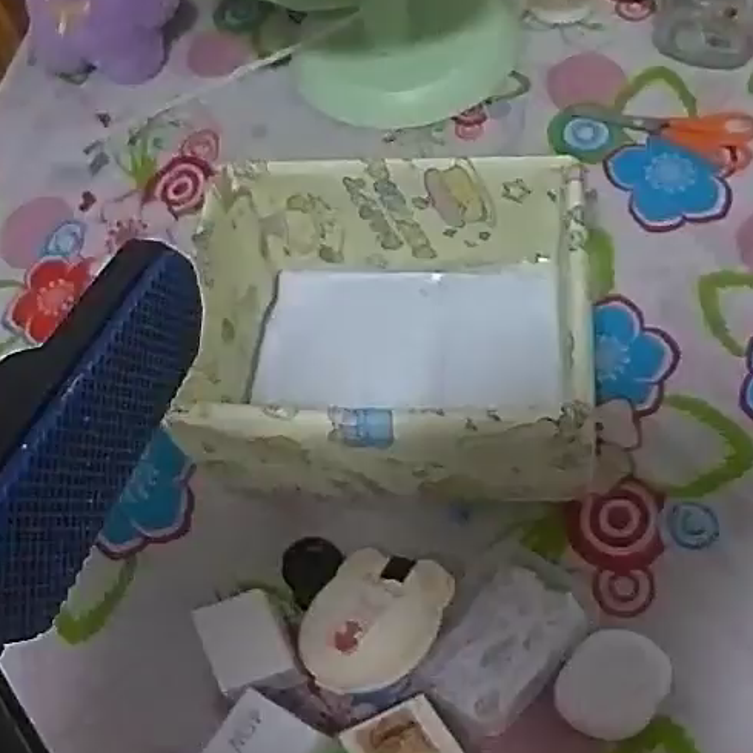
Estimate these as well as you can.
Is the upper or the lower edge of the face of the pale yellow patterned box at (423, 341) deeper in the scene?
Upper

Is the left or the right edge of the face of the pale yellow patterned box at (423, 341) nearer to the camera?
Right

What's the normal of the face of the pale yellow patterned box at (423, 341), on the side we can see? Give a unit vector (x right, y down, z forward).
(-0.19, -0.45, -0.87)

